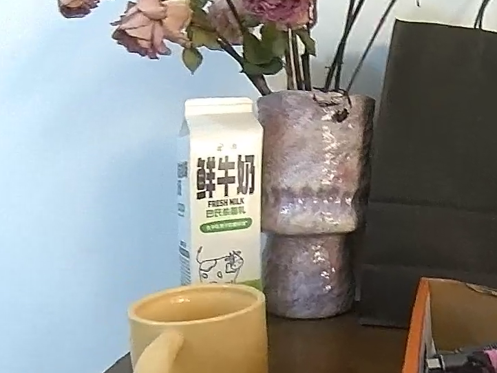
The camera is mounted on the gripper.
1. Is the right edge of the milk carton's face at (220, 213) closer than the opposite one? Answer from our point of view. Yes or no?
no
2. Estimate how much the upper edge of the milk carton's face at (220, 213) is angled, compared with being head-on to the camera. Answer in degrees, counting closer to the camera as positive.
4
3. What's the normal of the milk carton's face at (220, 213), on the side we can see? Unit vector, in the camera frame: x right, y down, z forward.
x=0.30, y=0.02, z=-0.95
